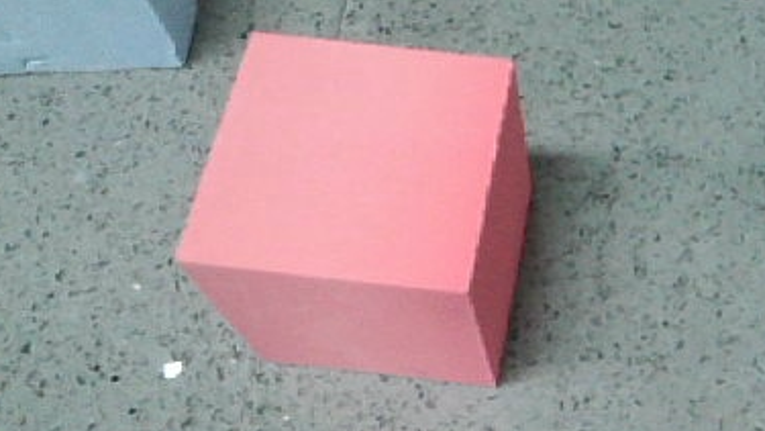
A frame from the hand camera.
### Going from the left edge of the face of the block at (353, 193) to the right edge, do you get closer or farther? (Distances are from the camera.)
Closer.

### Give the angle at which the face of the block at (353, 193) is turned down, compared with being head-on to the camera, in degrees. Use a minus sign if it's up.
-31

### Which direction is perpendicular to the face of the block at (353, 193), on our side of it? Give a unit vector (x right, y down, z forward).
(-0.19, -0.49, -0.85)

